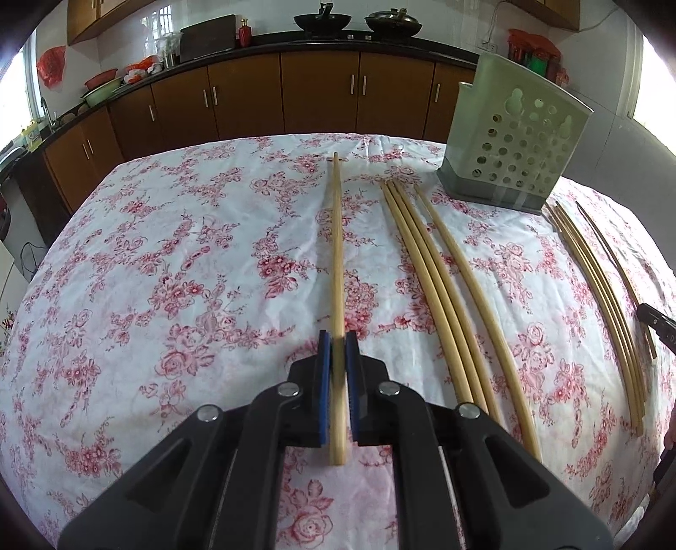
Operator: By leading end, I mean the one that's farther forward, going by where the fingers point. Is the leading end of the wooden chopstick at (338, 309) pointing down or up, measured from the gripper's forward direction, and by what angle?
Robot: 36 deg up
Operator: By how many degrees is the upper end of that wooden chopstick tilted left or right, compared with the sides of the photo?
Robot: 0 deg
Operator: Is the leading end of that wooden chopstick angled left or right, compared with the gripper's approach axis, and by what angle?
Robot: 0 deg
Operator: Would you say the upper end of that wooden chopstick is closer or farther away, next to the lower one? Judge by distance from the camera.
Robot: Farther away
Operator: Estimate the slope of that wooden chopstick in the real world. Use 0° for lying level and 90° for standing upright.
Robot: 1 deg
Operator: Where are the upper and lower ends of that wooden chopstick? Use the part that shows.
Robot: (336, 152) and (339, 465)
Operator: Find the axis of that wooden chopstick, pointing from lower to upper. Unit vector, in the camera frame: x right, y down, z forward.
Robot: [-0.01, -0.77, 0.63]
